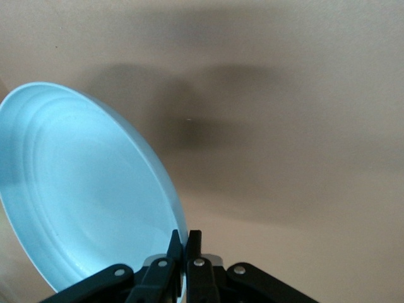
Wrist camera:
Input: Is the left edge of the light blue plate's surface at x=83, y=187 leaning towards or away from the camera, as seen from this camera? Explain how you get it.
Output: Normal (right, down, forward): x=-0.22, y=0.43, z=-0.87
Result: away from the camera
